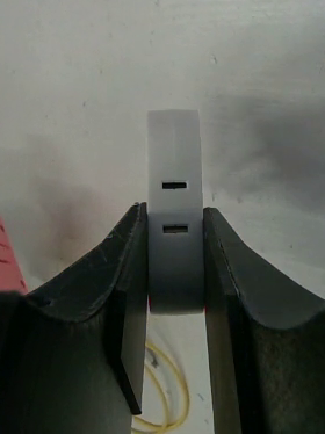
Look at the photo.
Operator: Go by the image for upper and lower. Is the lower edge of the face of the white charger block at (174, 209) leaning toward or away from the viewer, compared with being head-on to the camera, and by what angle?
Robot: Toward the viewer by 5 degrees.
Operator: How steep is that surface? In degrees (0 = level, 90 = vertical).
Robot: 48 degrees.
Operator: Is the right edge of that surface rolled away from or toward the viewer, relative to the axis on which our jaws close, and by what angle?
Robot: Toward the viewer by 2 degrees.
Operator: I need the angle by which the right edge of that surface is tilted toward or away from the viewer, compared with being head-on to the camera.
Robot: Toward the viewer by 2 degrees.
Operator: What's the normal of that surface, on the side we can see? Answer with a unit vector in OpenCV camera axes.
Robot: [-0.07, -0.06, -1.00]
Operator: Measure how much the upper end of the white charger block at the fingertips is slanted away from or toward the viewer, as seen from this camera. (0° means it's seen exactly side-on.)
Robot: Away from the viewer by 5 degrees.
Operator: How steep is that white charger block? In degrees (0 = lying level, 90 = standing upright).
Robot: 22 degrees.
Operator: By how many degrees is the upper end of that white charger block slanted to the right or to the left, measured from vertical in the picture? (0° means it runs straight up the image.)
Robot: To the left by 2 degrees.
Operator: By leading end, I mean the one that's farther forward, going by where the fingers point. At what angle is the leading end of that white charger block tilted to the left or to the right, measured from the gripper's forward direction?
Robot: To the left by 2 degrees.
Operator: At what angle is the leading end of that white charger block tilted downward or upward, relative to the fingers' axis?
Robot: Upward by 29 degrees.
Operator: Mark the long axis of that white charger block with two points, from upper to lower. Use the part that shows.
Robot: (172, 111) and (178, 313)
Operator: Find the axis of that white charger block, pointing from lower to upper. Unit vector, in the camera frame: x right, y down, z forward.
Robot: [-0.03, -1.00, 0.06]
